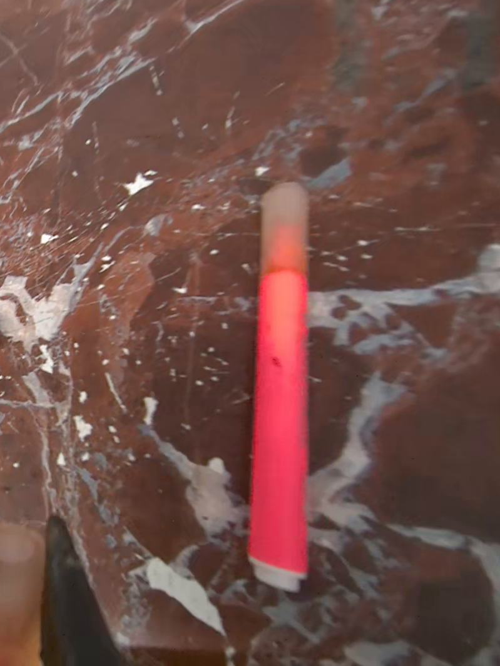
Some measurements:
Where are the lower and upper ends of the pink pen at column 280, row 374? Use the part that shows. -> column 274, row 586 and column 285, row 183
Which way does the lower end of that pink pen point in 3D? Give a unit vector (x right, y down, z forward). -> [-0.06, 0.96, -0.28]
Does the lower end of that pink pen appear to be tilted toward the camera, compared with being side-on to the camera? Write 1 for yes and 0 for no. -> 1
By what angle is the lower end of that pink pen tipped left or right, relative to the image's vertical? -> Left by 2°
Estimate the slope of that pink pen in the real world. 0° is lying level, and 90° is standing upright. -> 0°
